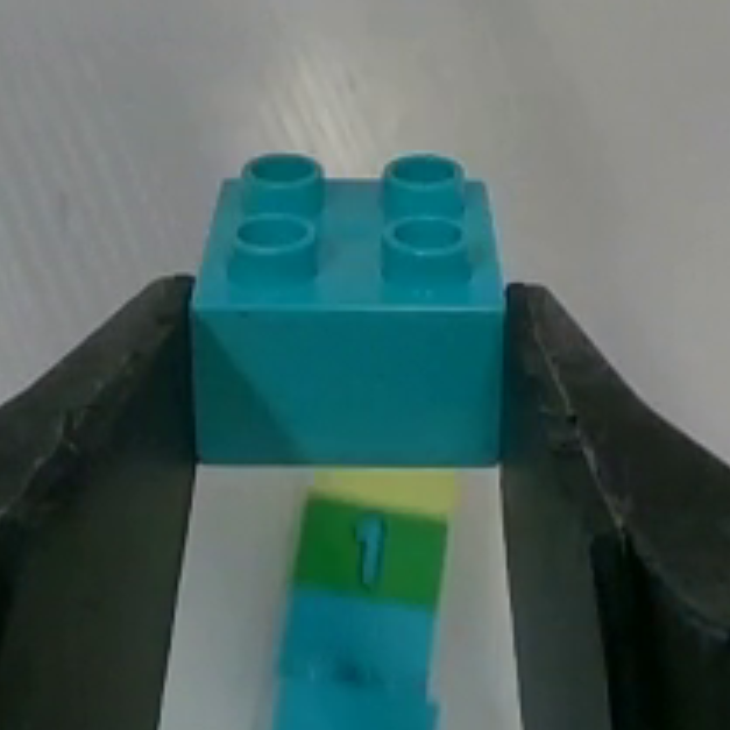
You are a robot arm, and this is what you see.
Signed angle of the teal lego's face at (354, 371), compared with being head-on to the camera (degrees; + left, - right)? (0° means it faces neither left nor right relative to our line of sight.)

0

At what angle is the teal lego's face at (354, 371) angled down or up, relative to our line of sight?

down by 34 degrees

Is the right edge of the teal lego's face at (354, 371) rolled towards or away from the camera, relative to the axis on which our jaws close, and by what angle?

away by 2 degrees

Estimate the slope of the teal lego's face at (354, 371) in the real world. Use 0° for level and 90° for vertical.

36 degrees

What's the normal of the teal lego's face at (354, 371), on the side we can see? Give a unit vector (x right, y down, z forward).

x=0.00, y=0.55, z=-0.84

